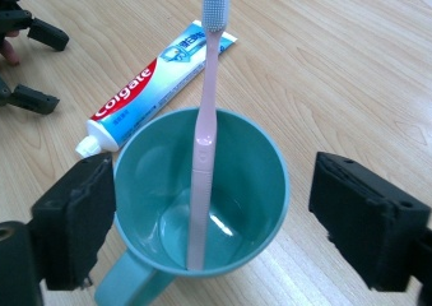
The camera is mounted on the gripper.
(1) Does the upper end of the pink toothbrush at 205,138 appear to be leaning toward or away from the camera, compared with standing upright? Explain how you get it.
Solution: Ends: upper 216,0; lower 194,270
Axis, lower to upper (right, down, forward): [0.09, -0.92, -0.38]
Up: [0.01, -0.47, -0.88]
Result: away
